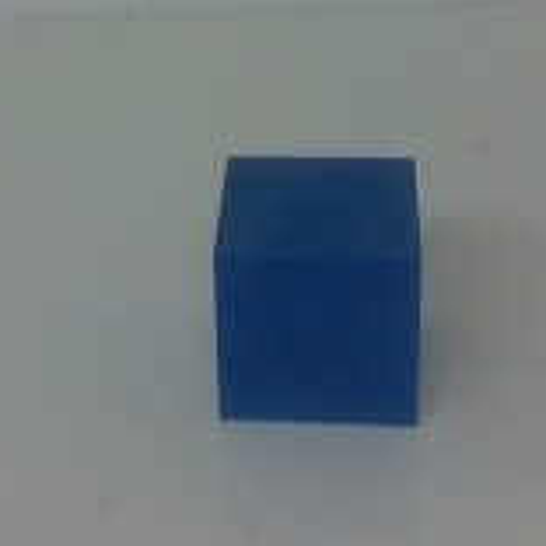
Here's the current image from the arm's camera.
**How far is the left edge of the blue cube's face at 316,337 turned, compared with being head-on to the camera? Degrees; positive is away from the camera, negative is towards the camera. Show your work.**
Normal (right, down, forward): (-0.06, 0.59, -0.80)
Result: 3

